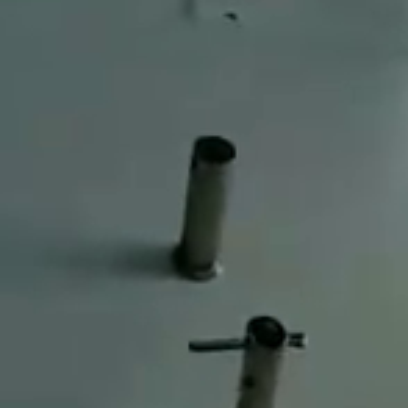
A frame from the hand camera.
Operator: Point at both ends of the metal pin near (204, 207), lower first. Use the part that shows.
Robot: (195, 279) and (216, 136)
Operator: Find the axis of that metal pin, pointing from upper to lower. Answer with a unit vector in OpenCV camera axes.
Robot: [-0.14, 0.77, 0.62]
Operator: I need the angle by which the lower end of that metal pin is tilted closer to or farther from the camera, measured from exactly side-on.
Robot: farther from the camera by 39 degrees
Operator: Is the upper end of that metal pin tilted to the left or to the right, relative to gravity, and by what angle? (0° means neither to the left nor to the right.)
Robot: 0 degrees
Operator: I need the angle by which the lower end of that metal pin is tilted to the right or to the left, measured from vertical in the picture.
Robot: to the left by 8 degrees
